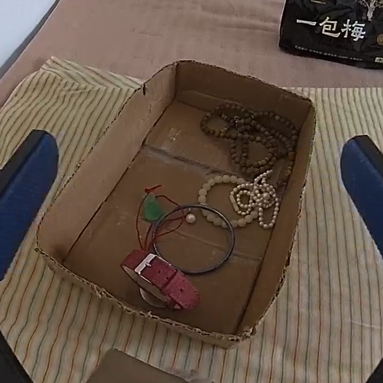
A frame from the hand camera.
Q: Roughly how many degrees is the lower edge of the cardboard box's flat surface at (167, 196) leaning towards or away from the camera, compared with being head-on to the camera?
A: 31 degrees towards
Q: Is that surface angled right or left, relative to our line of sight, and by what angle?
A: 1 degree right
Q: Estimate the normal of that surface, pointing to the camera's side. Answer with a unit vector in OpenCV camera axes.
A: [0.06, -0.52, -0.85]
